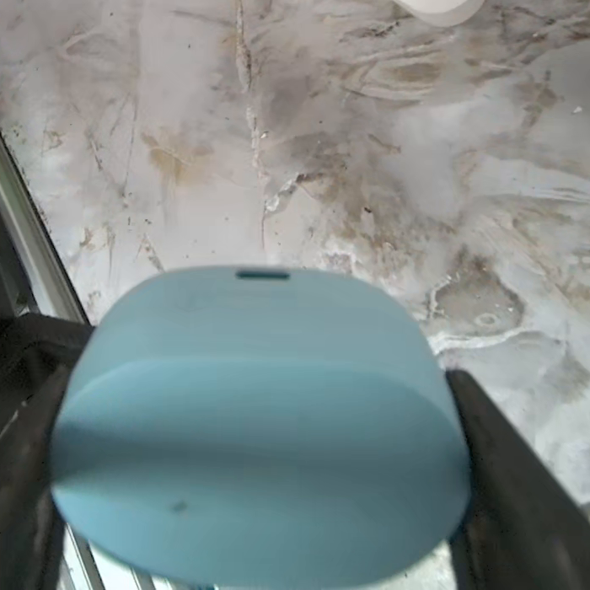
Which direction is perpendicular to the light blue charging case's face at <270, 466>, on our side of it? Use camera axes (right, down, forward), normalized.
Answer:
(0.04, 0.53, -0.84)
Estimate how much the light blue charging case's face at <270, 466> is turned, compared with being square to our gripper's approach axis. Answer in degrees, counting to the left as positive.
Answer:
1
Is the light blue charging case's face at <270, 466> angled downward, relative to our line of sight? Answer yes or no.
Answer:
Yes.
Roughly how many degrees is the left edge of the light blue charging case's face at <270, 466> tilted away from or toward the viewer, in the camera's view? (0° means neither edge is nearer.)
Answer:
0°.
